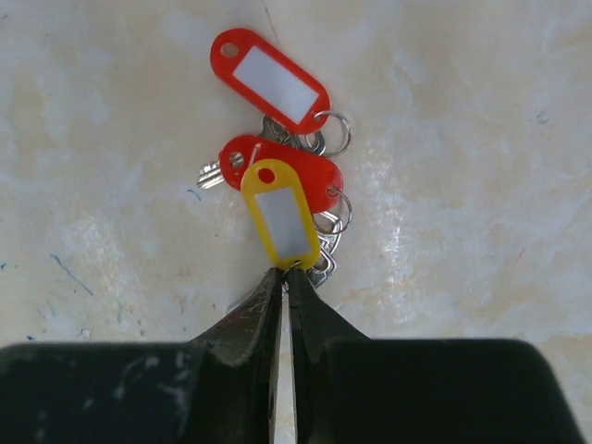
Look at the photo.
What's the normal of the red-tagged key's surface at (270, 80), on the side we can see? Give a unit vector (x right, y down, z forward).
x=0.13, y=0.05, z=-0.99
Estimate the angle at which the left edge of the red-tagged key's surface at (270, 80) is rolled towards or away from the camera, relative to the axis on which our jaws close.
Towards by 6 deg.
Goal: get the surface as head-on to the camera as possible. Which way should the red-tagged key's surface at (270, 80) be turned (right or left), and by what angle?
Turn it left by 4 deg.
